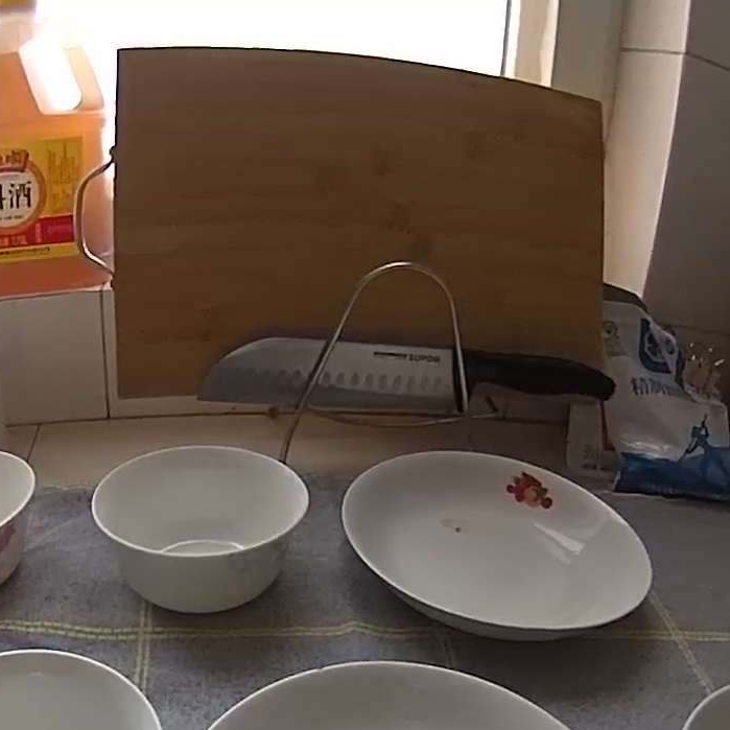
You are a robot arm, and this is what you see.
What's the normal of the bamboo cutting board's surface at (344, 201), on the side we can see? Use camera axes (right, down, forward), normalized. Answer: [0.28, 0.04, -0.96]
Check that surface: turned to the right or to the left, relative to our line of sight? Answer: To the right
